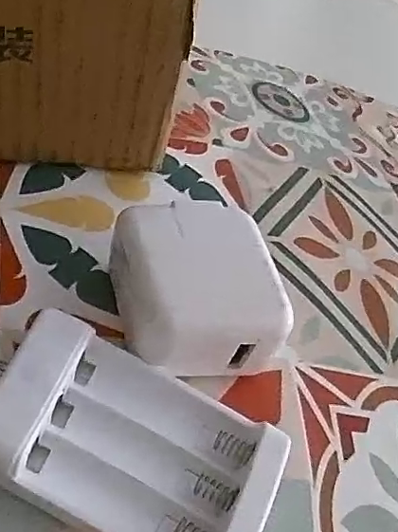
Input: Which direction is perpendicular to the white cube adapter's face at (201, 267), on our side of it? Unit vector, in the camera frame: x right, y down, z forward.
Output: [0.28, -0.62, -0.73]
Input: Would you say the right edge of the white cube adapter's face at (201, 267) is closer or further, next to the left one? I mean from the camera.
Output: further
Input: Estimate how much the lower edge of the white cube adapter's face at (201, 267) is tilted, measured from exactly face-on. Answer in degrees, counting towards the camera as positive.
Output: 40
